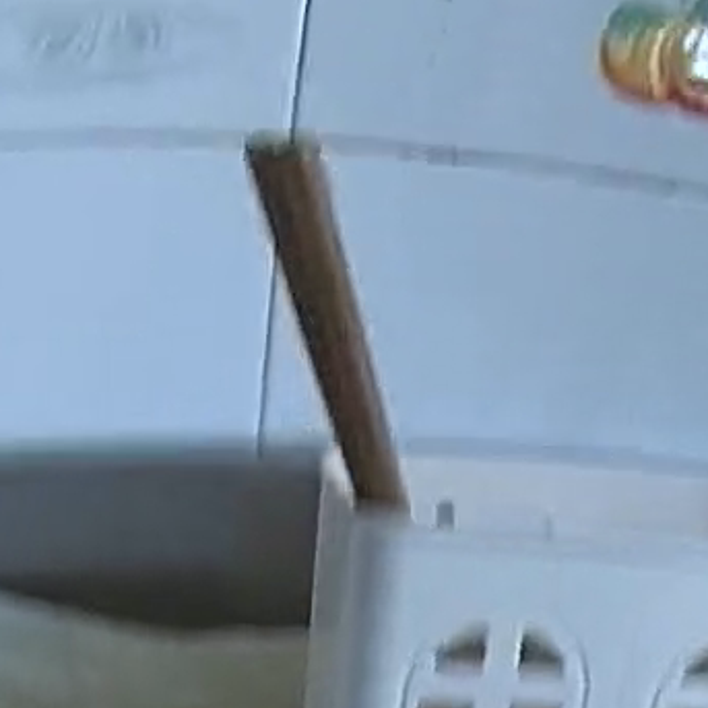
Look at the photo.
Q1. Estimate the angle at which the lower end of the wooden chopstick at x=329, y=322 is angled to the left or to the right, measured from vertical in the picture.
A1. 16 deg right

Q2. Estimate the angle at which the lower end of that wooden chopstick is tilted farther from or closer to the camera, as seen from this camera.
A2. 27 deg farther

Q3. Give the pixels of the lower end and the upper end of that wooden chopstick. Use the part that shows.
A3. x=385, y=515 and x=273, y=131

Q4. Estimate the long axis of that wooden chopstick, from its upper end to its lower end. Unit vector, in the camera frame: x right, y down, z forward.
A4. x=0.24, y=0.85, z=0.47

